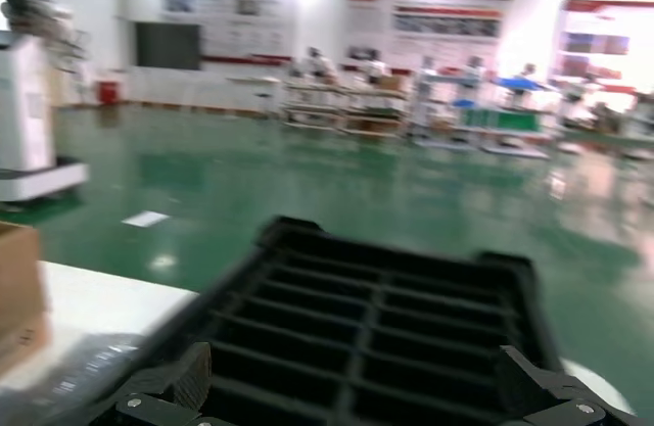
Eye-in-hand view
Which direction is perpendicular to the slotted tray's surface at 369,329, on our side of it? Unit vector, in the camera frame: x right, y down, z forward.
(0.02, -0.92, -0.38)

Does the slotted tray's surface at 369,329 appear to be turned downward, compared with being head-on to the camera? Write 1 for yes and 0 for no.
0

